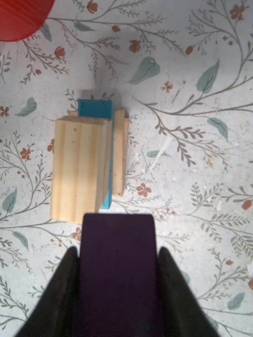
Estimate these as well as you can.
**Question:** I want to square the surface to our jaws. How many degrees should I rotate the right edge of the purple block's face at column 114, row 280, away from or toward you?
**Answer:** 0 degrees

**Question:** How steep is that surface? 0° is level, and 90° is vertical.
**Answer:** 43 degrees

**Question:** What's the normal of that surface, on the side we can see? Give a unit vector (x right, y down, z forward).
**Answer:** x=0.03, y=-0.46, z=-0.89

